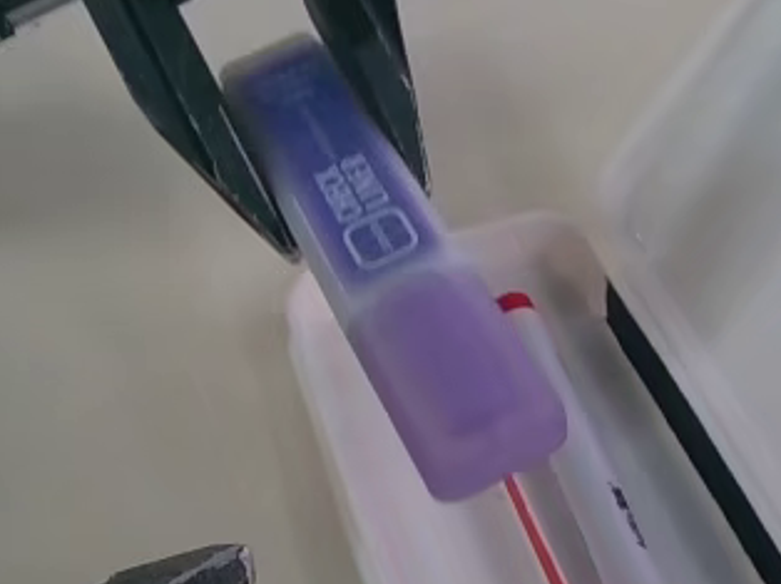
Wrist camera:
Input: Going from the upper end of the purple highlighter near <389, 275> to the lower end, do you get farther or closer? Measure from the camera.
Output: Closer.
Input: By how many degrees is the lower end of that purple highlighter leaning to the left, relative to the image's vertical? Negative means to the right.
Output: -30
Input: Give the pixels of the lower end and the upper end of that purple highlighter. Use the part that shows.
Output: <509, 481> and <257, 49>
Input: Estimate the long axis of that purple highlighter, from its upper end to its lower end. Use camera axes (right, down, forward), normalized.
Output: [0.38, 0.66, -0.65]
